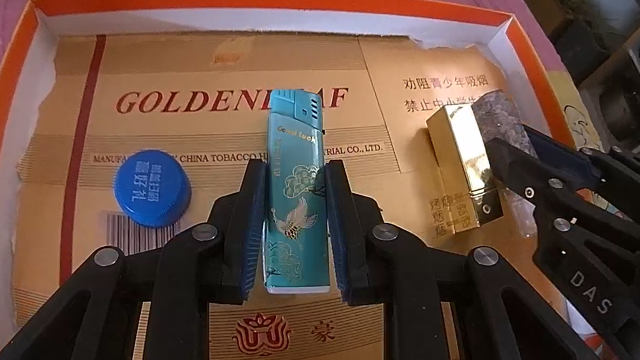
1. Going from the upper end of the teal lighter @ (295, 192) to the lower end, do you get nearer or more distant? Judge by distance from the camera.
nearer
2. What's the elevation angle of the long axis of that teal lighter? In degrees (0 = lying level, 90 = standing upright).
0°
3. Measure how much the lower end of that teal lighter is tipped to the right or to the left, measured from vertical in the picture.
0°
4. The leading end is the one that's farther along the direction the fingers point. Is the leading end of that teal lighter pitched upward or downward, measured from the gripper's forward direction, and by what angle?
up by 41°
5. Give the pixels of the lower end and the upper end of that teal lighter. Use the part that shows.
(295, 293) and (296, 90)
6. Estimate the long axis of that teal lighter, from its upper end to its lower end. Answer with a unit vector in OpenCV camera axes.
(0.03, 0.96, -0.29)
